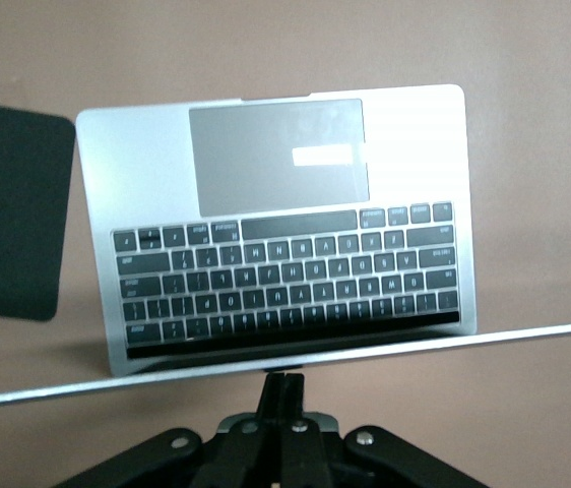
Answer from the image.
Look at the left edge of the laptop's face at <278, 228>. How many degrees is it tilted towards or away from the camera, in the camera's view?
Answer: 0 deg
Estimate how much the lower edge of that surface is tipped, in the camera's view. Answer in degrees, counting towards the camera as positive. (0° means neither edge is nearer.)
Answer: -2
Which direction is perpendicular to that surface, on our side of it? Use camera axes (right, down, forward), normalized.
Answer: (0.02, 0.07, -1.00)
